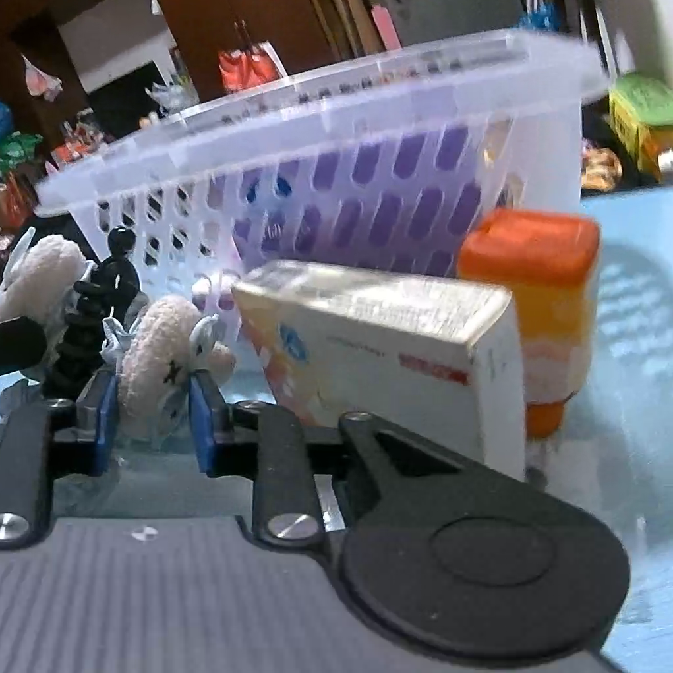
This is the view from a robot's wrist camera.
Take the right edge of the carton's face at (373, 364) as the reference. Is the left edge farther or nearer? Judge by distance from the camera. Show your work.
Normal (right, down, forward): x=-0.70, y=0.46, z=-0.54
Result: Farther
